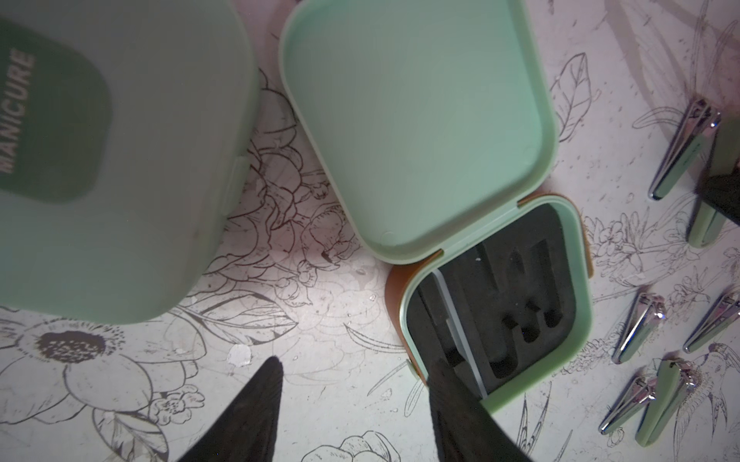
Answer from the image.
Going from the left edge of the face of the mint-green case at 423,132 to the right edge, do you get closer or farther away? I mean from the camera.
farther away

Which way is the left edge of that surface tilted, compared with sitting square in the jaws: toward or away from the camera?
toward the camera

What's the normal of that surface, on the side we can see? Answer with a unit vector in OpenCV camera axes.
[0.27, 0.26, -0.93]

